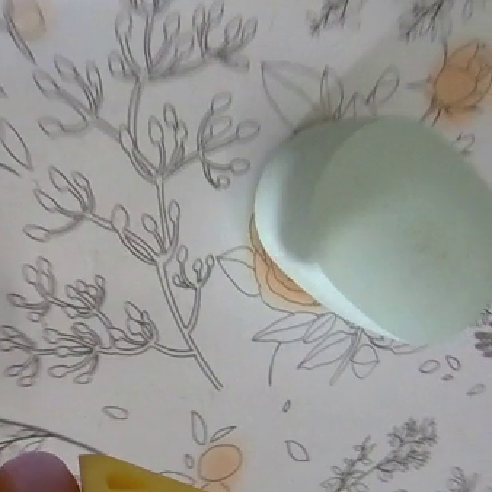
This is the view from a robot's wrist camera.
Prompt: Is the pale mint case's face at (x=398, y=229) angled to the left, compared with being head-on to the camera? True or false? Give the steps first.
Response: Normal (right, down, forward): [0.53, 0.13, -0.84]
Result: False.

